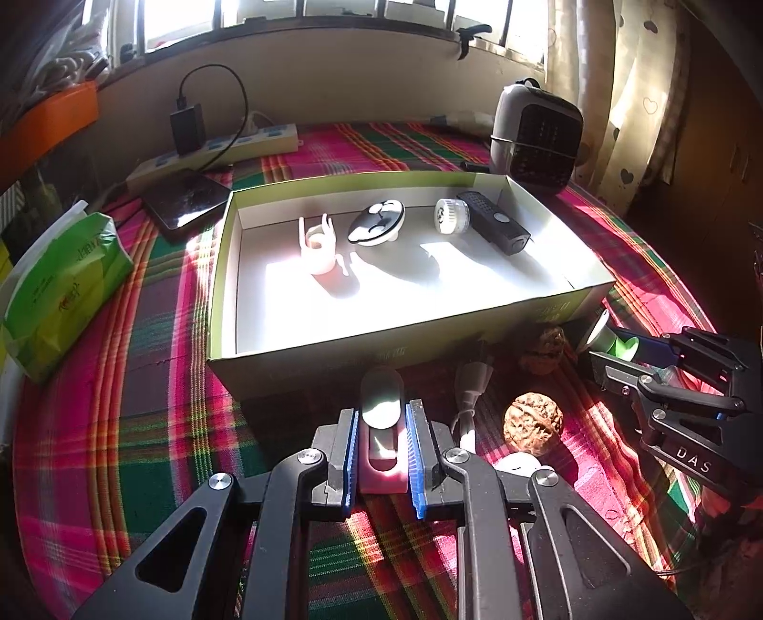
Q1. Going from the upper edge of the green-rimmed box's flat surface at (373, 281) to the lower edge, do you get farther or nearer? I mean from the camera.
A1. nearer

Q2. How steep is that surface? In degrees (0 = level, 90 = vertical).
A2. 1°

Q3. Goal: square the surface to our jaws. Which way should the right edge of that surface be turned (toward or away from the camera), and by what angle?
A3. turn it 4° toward the camera

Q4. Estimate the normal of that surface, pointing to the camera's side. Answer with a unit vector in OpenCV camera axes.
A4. [0.09, -0.63, -0.77]

